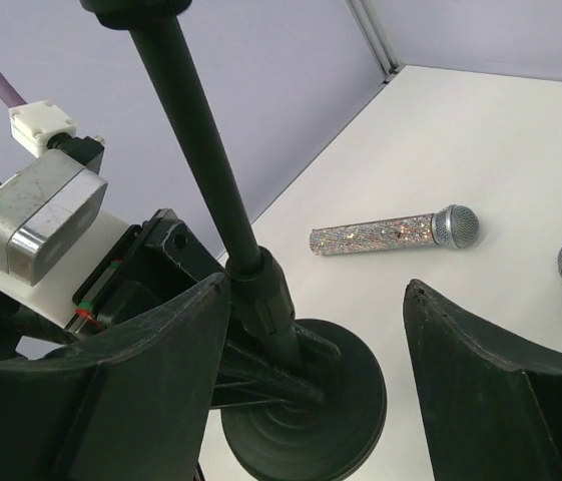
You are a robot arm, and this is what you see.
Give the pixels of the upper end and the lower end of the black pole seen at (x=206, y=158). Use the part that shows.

(x=152, y=22) and (x=252, y=272)

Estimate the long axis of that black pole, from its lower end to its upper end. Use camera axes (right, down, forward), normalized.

(-0.21, -0.70, -0.68)

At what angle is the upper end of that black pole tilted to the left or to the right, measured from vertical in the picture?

Left by 22 deg.

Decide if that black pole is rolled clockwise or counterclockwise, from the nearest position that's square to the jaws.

CCW.

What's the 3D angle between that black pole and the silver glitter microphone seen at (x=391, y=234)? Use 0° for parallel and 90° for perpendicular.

66 deg.

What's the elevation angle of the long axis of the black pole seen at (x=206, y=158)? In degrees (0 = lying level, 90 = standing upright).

67 deg.

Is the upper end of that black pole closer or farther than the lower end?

Closer.

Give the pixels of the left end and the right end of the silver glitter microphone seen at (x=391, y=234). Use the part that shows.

(x=309, y=245) and (x=478, y=223)

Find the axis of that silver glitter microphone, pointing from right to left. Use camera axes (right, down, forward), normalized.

(-0.71, 0.11, 0.69)

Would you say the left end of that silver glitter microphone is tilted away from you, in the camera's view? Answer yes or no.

Yes.

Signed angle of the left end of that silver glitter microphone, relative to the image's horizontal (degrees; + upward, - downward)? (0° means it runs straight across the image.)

-7

